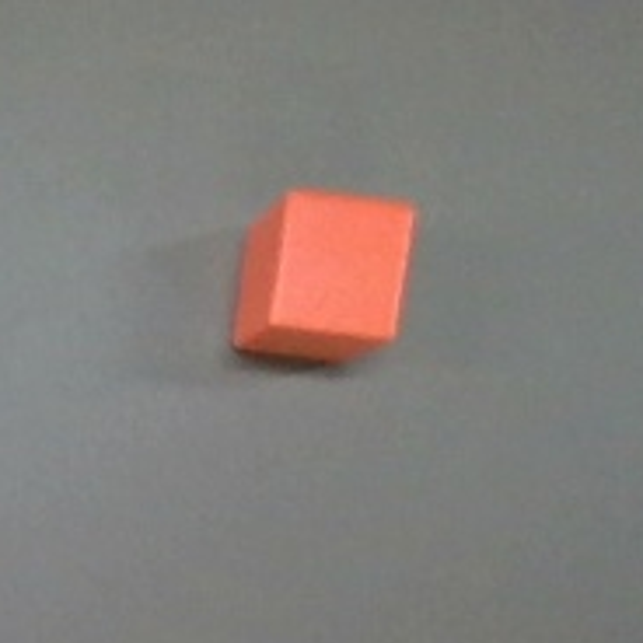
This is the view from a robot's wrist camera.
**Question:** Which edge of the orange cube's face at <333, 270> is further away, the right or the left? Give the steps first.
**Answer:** Normal (right, down, forward): [0.36, -0.14, -0.92]
Result: Right.

